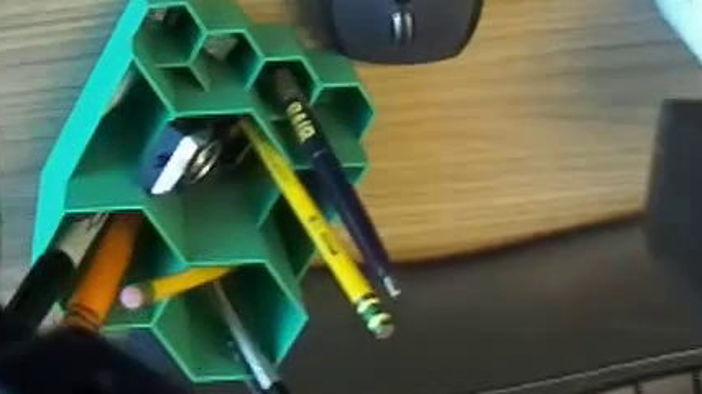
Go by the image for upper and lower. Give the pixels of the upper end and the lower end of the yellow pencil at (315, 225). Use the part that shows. (246, 119) and (387, 336)
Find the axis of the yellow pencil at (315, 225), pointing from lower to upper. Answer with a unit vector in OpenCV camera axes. x=-0.45, y=-0.65, z=0.61
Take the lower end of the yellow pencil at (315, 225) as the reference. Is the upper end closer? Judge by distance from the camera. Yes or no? No.
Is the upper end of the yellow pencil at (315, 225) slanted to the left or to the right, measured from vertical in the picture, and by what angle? 33° to the left.
